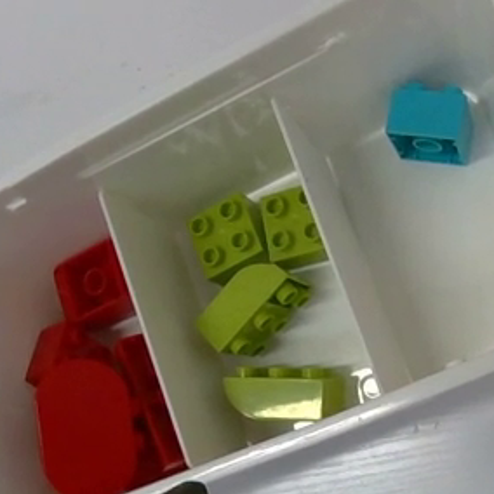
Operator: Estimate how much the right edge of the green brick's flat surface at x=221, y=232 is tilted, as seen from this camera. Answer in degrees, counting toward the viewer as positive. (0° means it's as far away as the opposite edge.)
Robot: 27
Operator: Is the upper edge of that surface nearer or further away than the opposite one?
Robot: further away
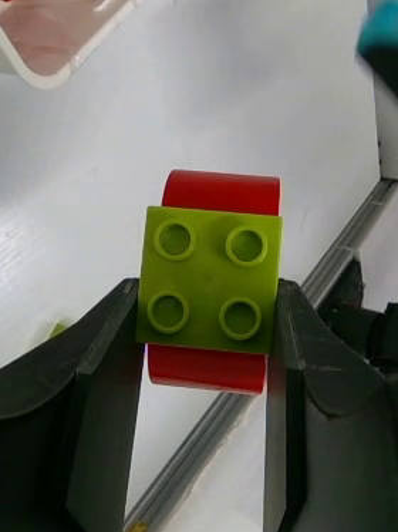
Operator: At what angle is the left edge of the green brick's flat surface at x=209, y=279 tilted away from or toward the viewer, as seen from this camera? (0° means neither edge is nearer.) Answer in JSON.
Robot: {"direction": "away", "degrees": 3}
